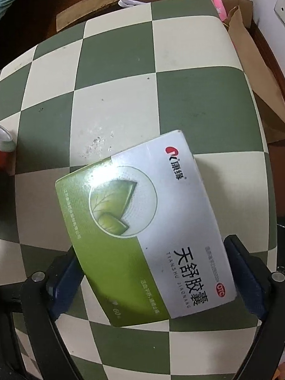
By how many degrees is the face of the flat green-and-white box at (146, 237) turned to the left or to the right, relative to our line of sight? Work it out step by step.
Normal (right, down, forward): x=-0.15, y=-0.03, z=-0.99
Result: 8° to the left
